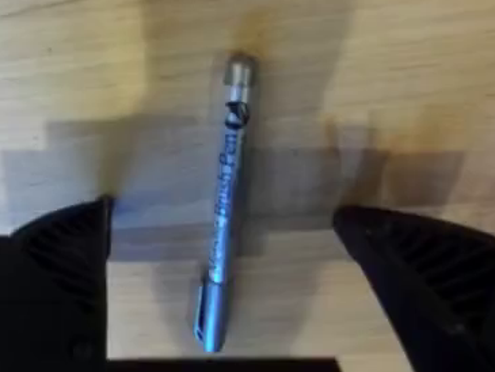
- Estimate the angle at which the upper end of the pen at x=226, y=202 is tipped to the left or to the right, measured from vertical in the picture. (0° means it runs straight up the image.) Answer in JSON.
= {"direction": "right", "degrees": 7}
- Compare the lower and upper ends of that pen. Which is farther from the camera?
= lower
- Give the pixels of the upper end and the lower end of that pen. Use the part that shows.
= x=244, y=53 and x=207, y=352
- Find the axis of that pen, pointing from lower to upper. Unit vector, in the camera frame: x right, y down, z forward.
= x=0.12, y=-0.85, z=-0.52
